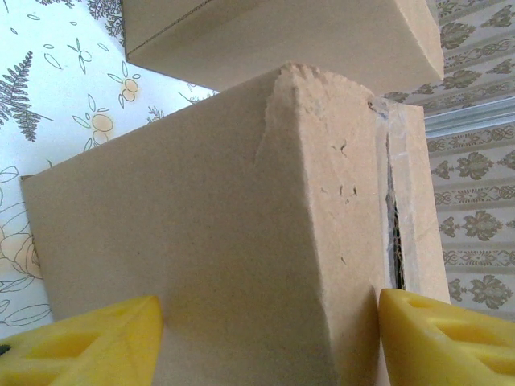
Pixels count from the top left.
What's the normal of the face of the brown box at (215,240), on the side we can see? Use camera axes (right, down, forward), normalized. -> [-0.57, 0.11, -0.81]
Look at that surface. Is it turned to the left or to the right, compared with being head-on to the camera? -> To the left
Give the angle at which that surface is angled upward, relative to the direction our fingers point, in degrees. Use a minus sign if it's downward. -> 19
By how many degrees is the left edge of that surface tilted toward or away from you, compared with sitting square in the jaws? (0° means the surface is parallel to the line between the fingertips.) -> 34° away from me
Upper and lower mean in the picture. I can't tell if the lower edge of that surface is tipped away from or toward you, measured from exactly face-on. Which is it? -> Away from me
